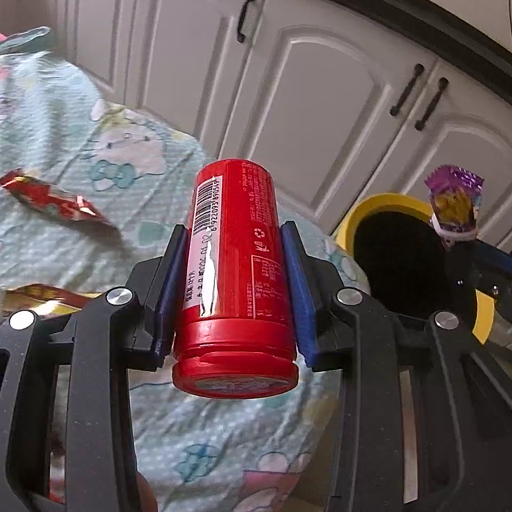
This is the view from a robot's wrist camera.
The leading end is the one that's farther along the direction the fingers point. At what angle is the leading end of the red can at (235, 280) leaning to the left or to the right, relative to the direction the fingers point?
1° left

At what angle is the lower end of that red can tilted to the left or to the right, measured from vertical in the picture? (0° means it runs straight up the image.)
3° right

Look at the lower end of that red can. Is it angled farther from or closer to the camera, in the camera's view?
Closer

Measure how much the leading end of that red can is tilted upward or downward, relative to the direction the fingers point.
21° up

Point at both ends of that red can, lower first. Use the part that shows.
(241, 398) and (230, 159)

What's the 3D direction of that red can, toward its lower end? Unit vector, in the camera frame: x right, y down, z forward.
[0.08, 0.80, -0.59]

